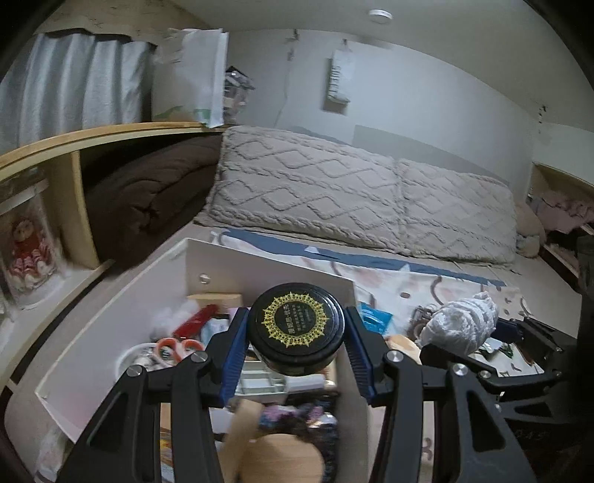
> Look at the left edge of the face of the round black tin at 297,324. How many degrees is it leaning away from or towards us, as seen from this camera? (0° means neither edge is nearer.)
0°
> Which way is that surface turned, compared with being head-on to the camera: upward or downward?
Upward
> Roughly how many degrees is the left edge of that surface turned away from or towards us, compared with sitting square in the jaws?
Away from us by 1°
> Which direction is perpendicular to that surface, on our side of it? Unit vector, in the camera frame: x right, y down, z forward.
[0.00, -0.75, -0.66]
